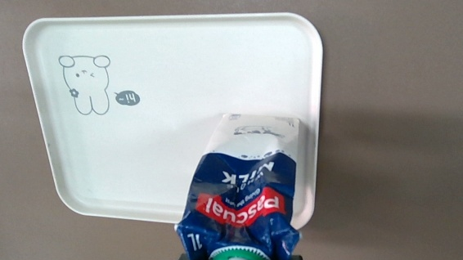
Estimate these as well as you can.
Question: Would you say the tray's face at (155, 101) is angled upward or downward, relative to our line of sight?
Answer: down

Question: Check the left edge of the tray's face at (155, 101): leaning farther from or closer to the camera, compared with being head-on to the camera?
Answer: farther

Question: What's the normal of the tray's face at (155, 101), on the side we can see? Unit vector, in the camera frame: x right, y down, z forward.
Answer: (-0.24, 0.24, -0.94)

